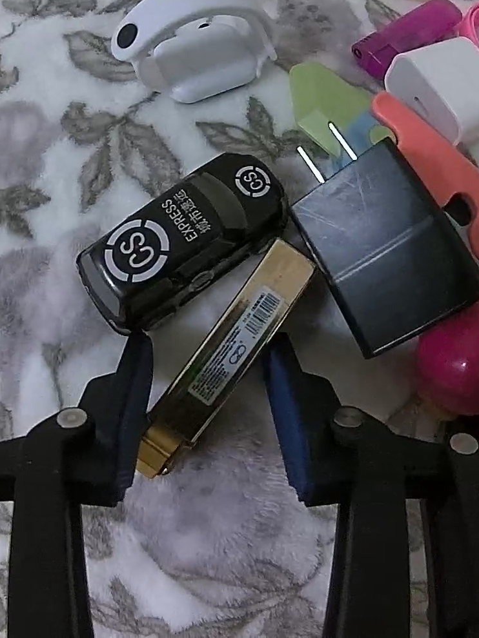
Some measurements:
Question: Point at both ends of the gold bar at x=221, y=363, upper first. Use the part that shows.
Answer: x=296, y=249 and x=141, y=472

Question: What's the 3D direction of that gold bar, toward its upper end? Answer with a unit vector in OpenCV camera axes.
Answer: (0.55, -0.83, 0.11)

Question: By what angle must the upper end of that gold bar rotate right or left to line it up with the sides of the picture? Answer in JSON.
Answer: {"turn": "left", "degrees": 35}

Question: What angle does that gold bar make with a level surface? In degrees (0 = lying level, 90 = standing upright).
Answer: 2°

